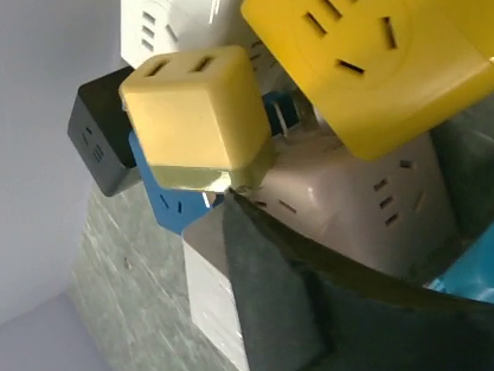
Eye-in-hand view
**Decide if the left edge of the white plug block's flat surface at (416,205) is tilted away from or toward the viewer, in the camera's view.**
toward the viewer

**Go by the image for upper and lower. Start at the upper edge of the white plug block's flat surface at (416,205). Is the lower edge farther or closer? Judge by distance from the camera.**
farther

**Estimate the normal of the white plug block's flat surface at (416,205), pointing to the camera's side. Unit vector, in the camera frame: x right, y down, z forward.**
x=0.64, y=0.13, z=-0.76

